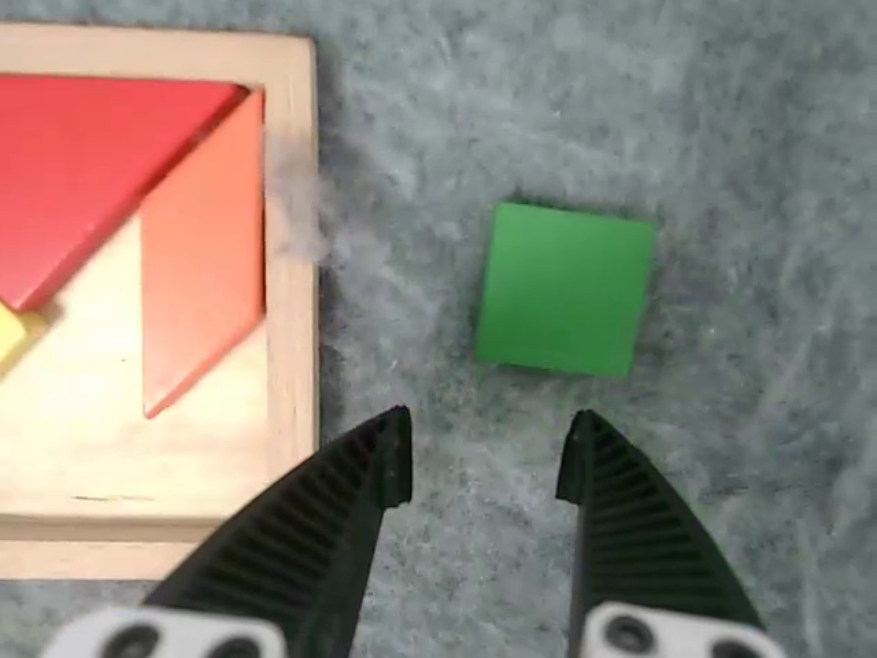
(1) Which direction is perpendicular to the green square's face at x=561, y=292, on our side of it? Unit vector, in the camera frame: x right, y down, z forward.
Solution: [0.02, 0.14, -0.99]
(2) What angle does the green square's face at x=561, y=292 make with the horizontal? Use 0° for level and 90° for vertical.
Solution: 1°
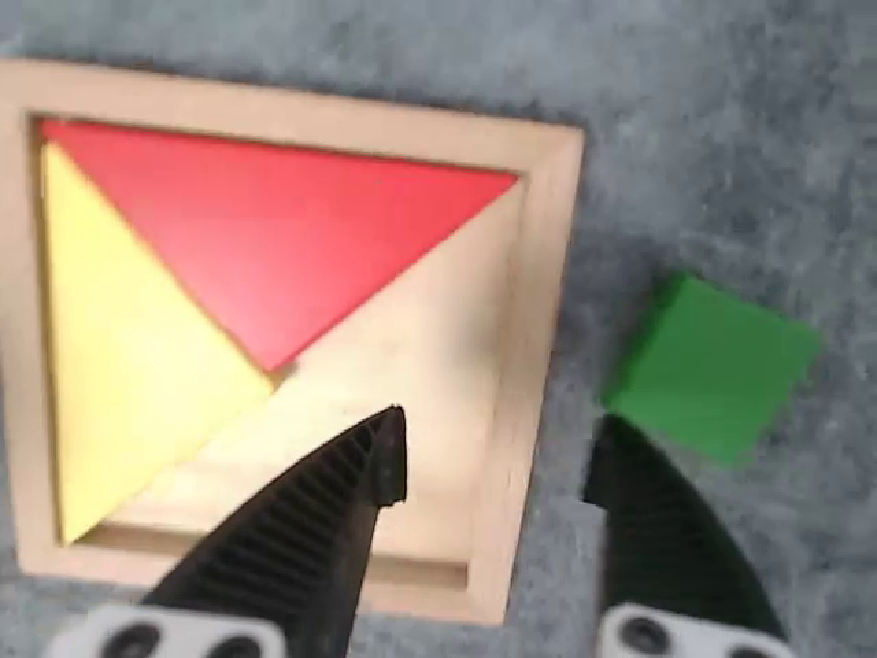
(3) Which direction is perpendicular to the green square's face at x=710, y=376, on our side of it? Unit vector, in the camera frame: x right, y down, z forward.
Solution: [-0.02, 0.25, -0.97]
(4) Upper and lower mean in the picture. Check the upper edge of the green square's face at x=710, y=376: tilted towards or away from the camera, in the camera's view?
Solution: towards the camera
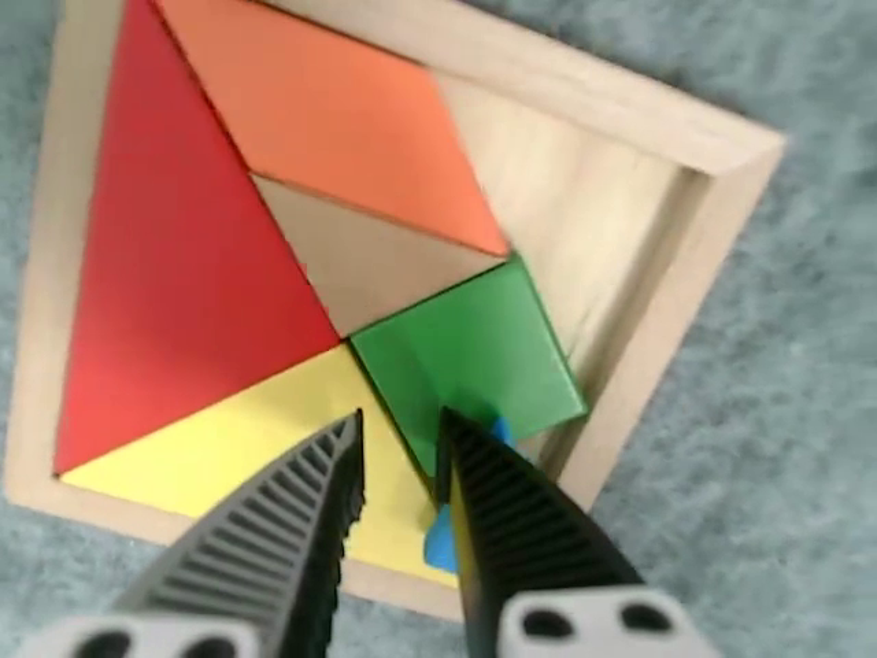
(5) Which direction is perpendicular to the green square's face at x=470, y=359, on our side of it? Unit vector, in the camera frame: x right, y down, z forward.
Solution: [0.04, 0.44, -0.90]
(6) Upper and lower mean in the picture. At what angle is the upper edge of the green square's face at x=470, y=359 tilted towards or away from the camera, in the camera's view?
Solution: towards the camera by 29°
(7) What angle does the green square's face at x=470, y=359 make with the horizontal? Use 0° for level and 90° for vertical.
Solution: 4°
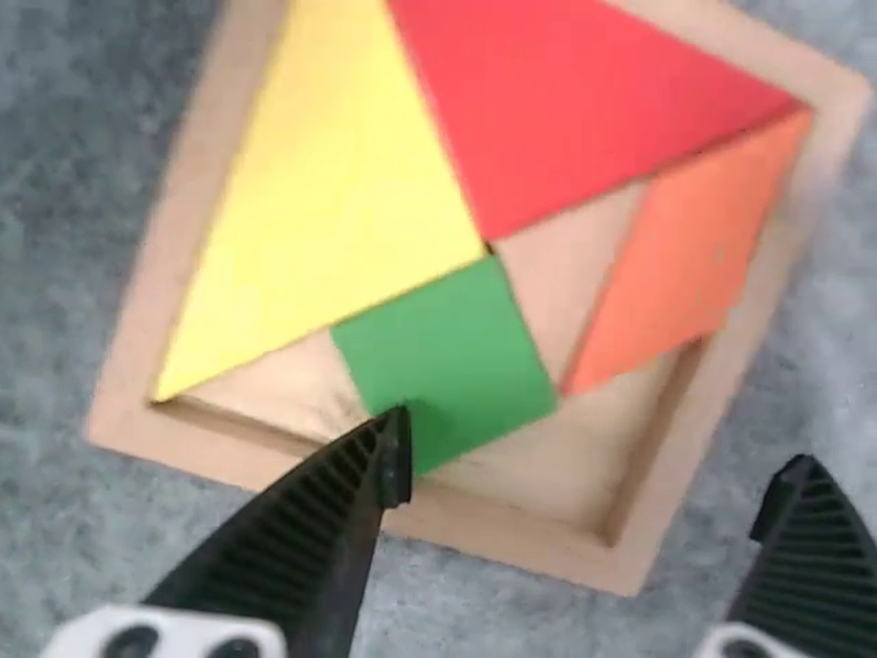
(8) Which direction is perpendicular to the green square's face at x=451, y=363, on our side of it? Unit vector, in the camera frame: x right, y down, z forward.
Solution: [0.13, 0.16, -0.98]
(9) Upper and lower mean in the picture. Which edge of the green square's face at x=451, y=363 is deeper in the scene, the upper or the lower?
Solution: the lower edge
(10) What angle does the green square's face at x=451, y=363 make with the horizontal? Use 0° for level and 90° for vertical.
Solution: 2°
